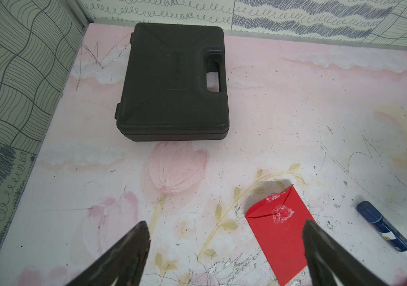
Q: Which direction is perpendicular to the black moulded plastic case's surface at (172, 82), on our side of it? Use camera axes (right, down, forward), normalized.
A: (-0.03, -0.33, -0.94)
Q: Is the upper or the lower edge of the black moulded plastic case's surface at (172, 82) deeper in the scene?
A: upper
